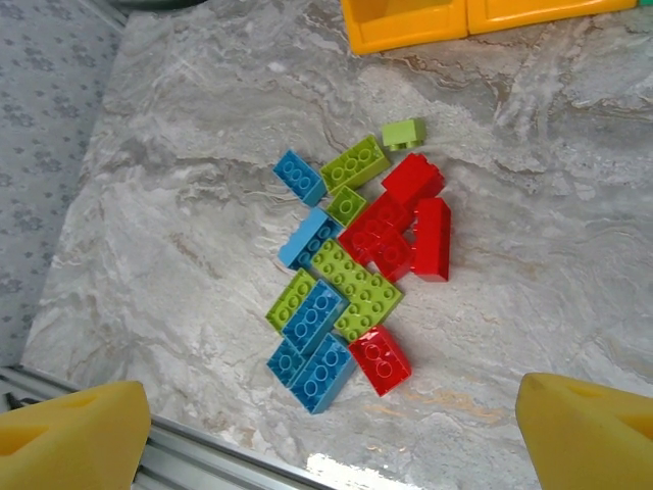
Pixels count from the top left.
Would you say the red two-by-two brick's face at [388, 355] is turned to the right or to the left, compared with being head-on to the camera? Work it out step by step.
Normal (right, down, forward): (-0.44, -0.35, -0.83)
Result: Left
